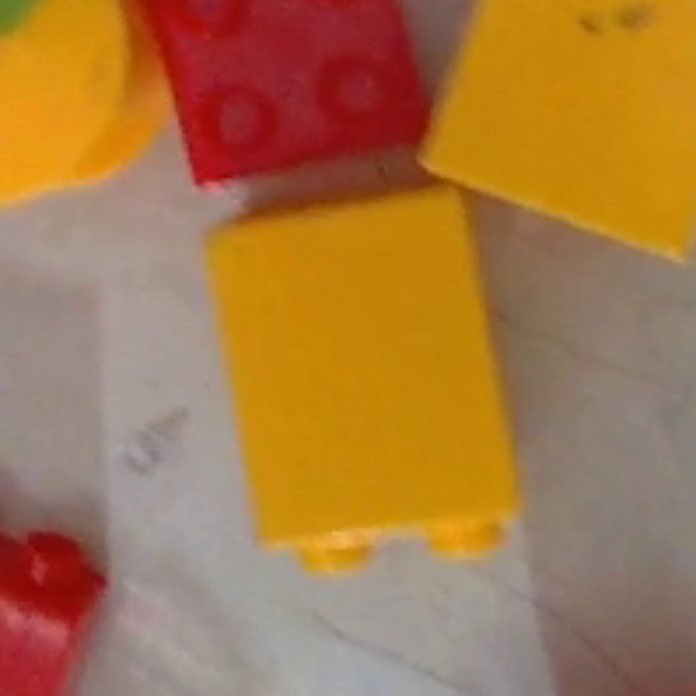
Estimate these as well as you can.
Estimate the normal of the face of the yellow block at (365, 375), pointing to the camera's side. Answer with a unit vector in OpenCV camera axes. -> [-0.11, 0.19, -0.97]
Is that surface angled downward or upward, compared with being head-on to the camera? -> down
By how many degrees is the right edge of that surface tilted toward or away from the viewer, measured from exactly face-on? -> toward by 6 degrees
